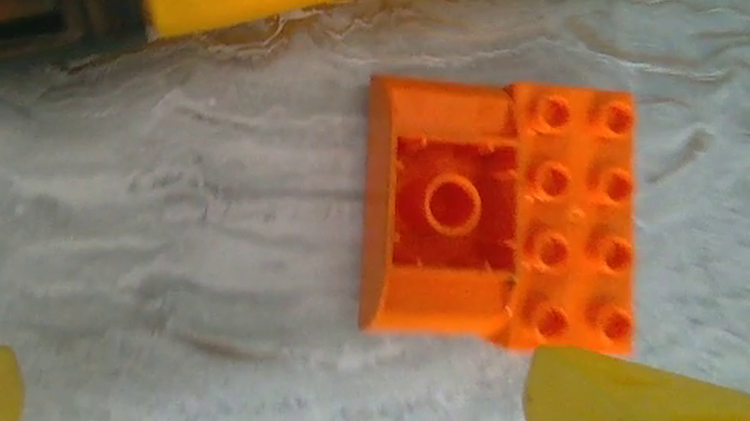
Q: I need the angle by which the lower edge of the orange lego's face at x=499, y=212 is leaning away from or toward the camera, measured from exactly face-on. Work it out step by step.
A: Normal (right, down, forward): (0.30, -0.03, -0.95)
Result: 2° toward
